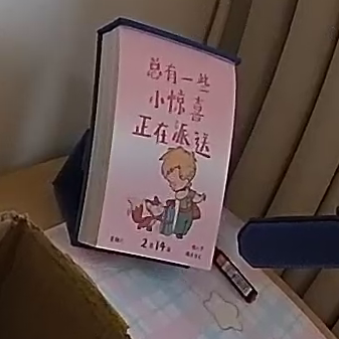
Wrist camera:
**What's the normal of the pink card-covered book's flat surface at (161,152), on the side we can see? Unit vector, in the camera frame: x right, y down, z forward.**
(0.49, 0.09, -0.87)

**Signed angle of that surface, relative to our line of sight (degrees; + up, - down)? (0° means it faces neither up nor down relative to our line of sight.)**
-4

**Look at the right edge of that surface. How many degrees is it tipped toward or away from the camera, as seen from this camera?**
Away from the camera by 28°.

